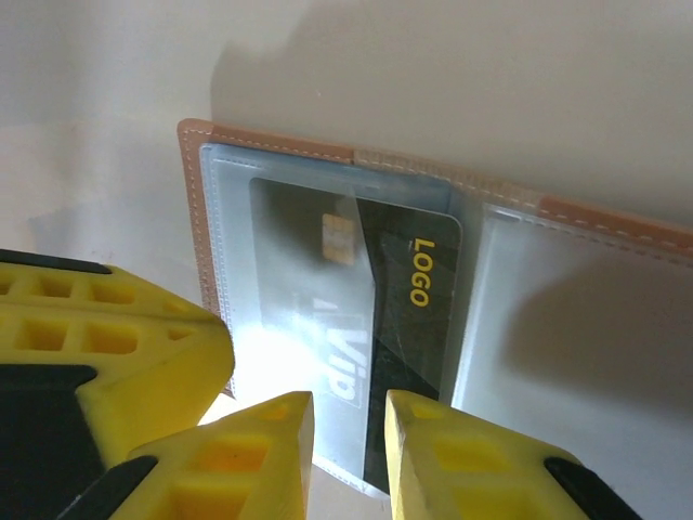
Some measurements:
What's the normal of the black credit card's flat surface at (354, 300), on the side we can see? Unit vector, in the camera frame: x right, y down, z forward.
x=-0.54, y=0.35, z=-0.77
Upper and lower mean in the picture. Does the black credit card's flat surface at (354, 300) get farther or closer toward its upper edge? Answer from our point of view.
Closer.
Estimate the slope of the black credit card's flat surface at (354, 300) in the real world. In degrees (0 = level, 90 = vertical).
2°.
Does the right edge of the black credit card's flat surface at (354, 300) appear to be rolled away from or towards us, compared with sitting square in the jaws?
Towards.
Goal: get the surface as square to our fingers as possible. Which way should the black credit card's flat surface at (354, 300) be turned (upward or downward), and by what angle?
Turn it 2° down.
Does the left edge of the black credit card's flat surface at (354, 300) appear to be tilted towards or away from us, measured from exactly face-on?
Away.
